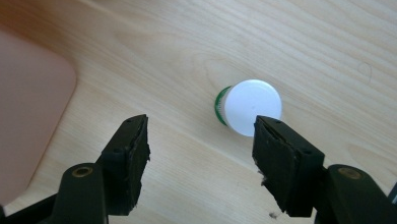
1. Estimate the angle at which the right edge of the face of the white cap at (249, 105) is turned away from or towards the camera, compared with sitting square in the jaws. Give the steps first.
Normal (right, down, forward): [0.07, 0.06, -1.00]
Line between the fingertips: [1.00, 0.01, 0.08]
Result: 1° towards the camera
